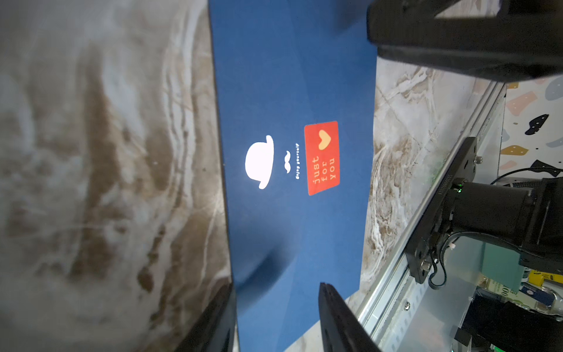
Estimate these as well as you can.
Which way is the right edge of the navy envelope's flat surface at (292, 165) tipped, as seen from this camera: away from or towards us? Away.
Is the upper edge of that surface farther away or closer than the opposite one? Closer.
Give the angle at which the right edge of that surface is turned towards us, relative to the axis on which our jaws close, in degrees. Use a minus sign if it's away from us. -35
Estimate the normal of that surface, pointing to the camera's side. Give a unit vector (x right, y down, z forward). x=0.58, y=0.15, z=-0.80
